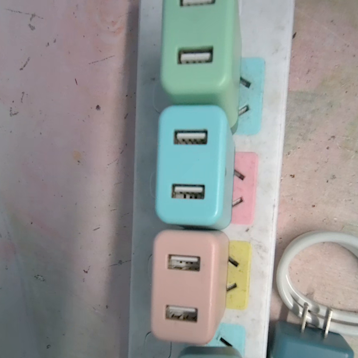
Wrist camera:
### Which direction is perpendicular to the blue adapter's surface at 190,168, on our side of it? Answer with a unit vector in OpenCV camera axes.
x=-0.24, y=-0.16, z=-0.96

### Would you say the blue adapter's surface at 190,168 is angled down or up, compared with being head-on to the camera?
up

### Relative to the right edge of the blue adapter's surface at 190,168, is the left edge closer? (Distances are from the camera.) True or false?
false

